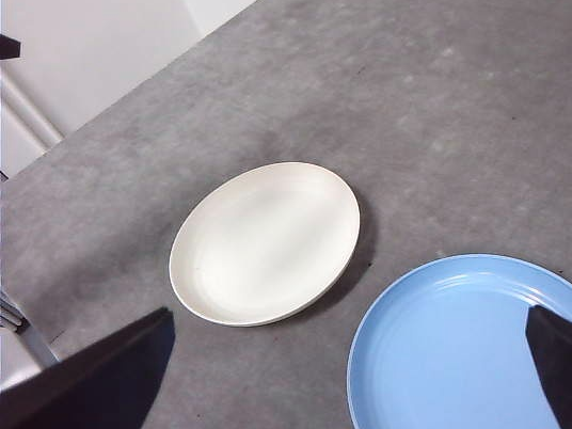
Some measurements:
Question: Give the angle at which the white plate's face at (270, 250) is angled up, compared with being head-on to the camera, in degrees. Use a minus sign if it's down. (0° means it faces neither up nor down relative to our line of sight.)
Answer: 38

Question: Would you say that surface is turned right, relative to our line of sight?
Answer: Nope.

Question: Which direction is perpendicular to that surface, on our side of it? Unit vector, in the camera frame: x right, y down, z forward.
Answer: (-0.36, -0.62, -0.69)

